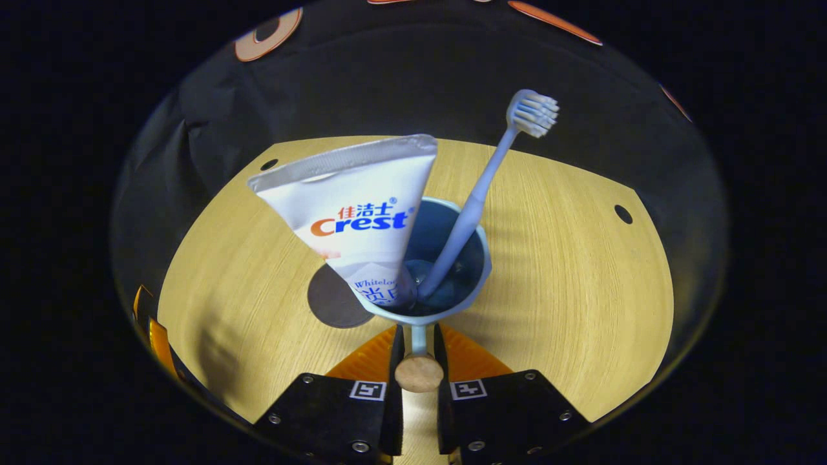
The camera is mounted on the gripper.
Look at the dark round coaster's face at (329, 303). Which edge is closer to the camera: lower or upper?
Lower
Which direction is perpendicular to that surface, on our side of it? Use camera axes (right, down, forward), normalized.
(0.04, -0.59, -0.81)
